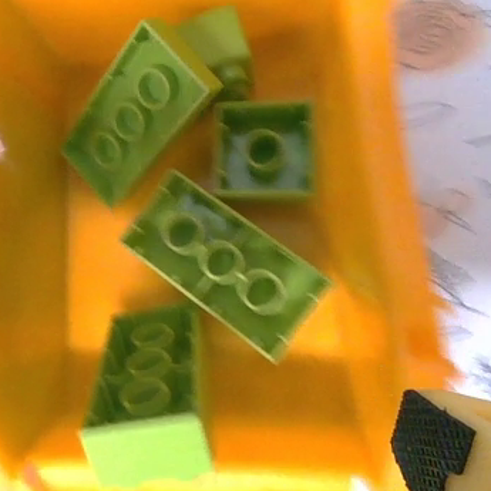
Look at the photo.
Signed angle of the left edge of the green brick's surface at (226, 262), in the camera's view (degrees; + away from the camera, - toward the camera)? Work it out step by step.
Normal (right, down, forward): (-0.06, -0.09, -0.99)
Result: 5
